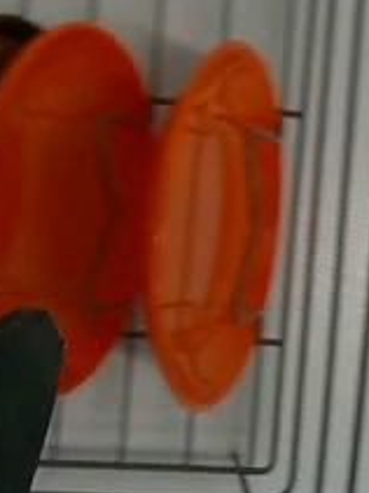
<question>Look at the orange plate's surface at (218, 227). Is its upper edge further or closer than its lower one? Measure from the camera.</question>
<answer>Closer.</answer>
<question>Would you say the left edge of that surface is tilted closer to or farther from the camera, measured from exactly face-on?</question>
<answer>Closer to the camera.</answer>
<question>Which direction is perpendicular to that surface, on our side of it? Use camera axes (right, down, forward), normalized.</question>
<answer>[0.90, 0.12, -0.41]</answer>
